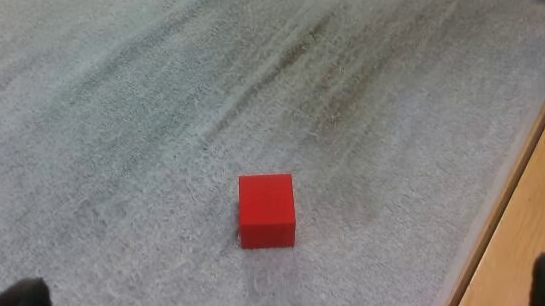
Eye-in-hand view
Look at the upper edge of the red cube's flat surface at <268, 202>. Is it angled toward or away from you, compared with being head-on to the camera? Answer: Away.
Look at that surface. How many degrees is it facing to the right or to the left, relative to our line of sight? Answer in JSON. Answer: {"direction": "left", "degrees": 2}
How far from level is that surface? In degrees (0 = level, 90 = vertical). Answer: 1 degree.
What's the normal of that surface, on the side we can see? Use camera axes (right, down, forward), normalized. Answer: x=-0.02, y=-0.54, z=-0.84
